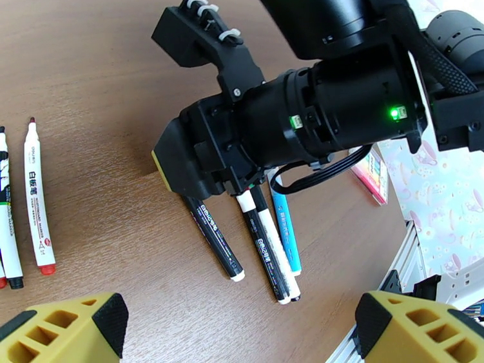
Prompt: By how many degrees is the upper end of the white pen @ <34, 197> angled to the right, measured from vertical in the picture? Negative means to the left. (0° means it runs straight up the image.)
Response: -6

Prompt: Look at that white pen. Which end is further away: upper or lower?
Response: the upper end

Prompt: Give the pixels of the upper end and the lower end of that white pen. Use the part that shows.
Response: <32, 118> and <49, 275>

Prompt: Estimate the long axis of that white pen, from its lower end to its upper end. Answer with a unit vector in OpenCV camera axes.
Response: (-0.27, -0.95, 0.15)

